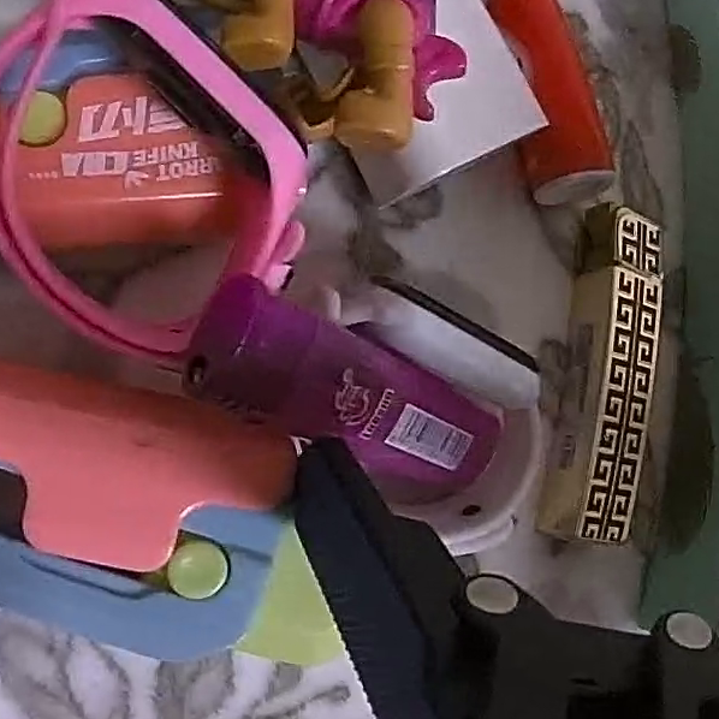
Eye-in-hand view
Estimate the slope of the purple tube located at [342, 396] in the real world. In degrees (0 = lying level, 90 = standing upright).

26 degrees.

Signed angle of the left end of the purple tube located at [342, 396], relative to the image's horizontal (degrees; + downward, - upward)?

-29

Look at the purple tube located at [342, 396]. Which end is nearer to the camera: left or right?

Left.

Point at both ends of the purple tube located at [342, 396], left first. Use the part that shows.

[201, 317] and [482, 473]

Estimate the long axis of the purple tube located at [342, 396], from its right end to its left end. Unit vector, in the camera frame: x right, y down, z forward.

[-0.59, -0.36, -0.72]

